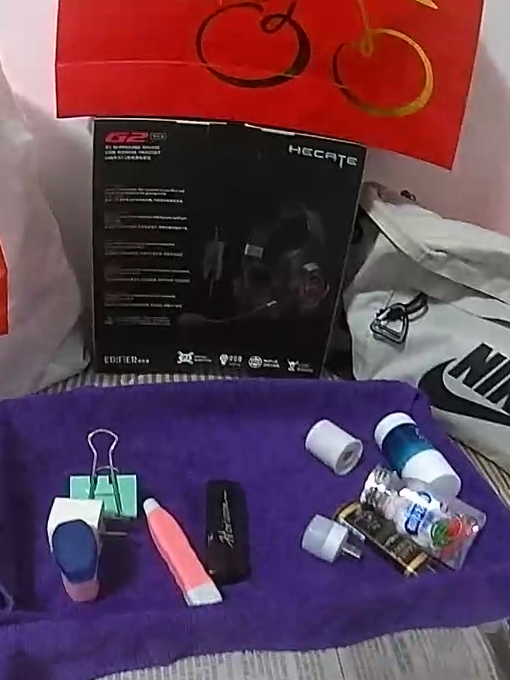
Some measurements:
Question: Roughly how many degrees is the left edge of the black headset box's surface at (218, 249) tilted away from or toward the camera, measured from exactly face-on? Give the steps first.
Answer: Normal (right, down, forward): x=0.16, y=0.42, z=-0.90
Result: Toward the camera by 6°.

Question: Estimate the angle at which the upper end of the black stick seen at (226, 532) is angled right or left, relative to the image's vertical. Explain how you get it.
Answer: Ends: upper (223, 479); lower (229, 584)
Result: Left by 3°.

